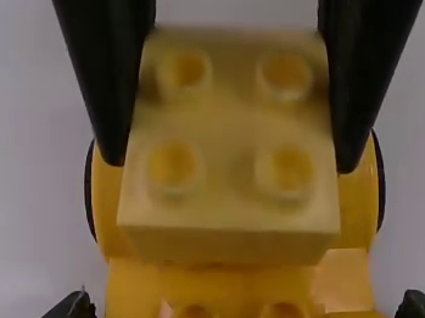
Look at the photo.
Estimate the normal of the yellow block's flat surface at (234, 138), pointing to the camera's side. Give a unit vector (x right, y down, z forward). [-0.03, -0.32, -0.95]
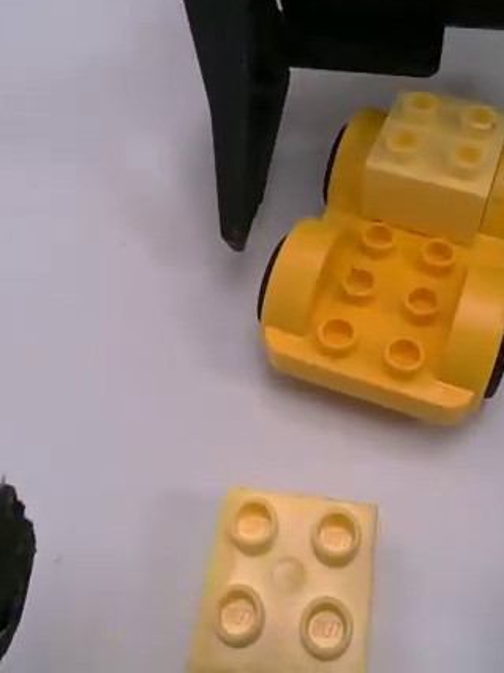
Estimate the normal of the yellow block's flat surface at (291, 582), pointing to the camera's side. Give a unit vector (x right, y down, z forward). [-0.05, -0.56, -0.83]
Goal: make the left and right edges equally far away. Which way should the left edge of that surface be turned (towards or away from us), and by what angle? 0°
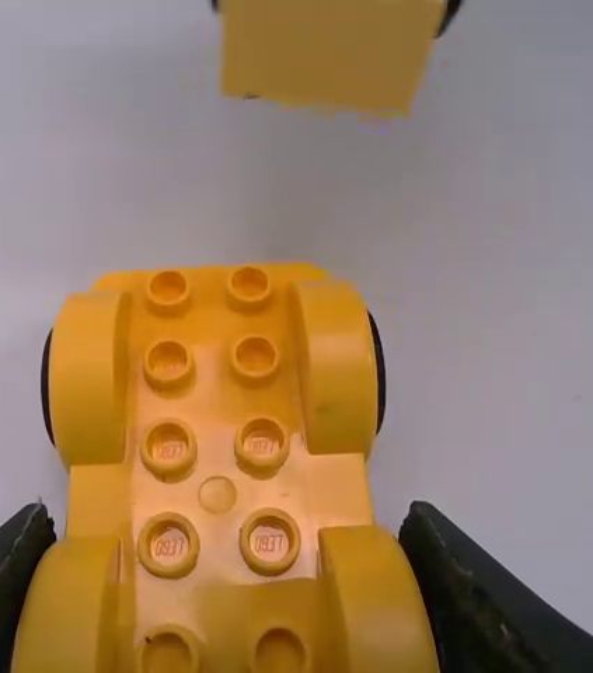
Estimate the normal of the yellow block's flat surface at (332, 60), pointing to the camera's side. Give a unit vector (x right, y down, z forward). [-0.11, 0.70, -0.70]
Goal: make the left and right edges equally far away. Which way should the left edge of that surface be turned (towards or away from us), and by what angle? Turn it 3° towards us
